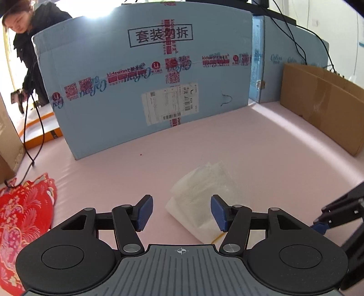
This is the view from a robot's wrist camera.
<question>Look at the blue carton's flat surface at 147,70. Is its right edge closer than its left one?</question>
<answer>Nope.</answer>
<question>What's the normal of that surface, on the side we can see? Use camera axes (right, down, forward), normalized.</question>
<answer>x=0.44, y=0.50, z=-0.75</answer>
